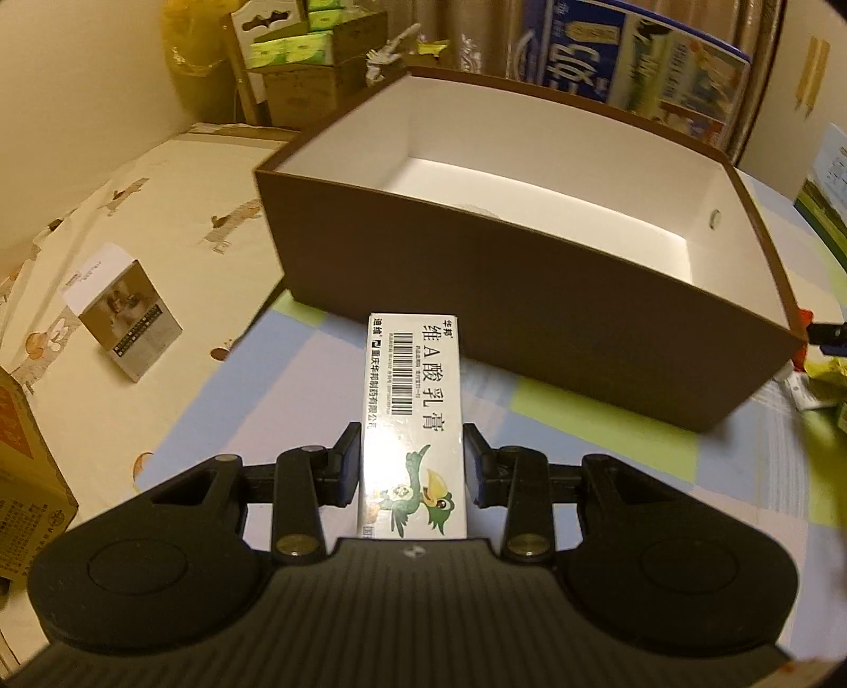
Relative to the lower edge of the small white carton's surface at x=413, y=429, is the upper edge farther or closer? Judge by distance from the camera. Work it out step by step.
Normal (right, down, forward): (0.06, -0.52, -0.85)
Result: farther

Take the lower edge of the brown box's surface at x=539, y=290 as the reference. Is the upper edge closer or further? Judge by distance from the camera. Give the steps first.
Normal (right, down, forward): (-0.36, 0.76, -0.54)
Result: closer

